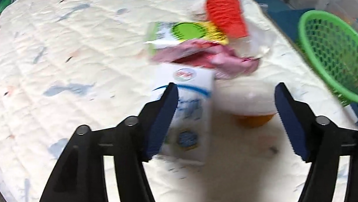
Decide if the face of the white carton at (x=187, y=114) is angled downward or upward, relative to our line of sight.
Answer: upward
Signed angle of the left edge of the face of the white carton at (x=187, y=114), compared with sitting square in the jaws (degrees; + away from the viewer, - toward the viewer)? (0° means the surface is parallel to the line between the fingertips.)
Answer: -10
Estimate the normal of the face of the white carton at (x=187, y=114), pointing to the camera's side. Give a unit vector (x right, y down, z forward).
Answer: x=-0.02, y=-0.42, z=-0.91
